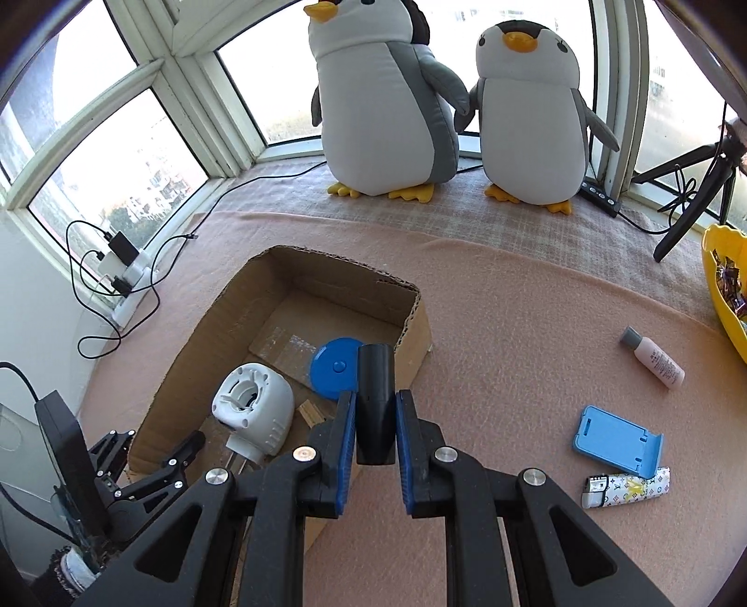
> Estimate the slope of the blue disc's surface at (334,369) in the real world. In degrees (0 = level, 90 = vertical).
1°.
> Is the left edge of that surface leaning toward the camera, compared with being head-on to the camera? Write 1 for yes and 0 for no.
0
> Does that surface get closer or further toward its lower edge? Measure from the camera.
Closer.
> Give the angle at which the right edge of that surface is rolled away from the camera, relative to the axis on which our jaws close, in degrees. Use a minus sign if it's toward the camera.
-15
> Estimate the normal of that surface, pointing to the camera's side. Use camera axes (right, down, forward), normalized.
x=-0.25, y=-0.57, z=-0.78
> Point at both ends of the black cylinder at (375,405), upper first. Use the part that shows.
(376,344) and (375,465)
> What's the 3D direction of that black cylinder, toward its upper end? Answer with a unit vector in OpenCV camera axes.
x=0.01, y=-0.93, z=0.37
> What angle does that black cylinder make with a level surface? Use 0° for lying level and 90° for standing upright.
13°.
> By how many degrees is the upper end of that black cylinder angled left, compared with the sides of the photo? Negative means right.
0
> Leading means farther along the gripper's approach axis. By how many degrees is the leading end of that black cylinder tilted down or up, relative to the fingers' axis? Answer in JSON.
{"direction": "up", "degrees": 58}
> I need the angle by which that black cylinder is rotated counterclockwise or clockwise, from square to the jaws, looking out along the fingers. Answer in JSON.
{"direction": "none", "degrees": 0}
